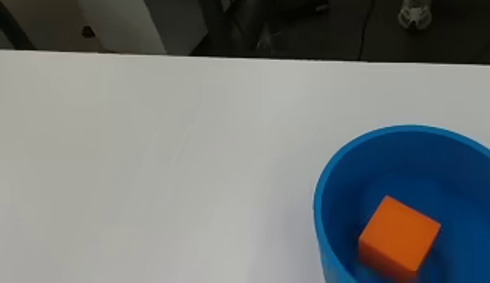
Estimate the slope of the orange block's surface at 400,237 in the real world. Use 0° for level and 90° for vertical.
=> 1 degree
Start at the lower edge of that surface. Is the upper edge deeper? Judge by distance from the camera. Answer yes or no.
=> Yes
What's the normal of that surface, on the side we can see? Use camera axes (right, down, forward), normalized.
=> x=-0.19, y=-0.54, z=-0.82
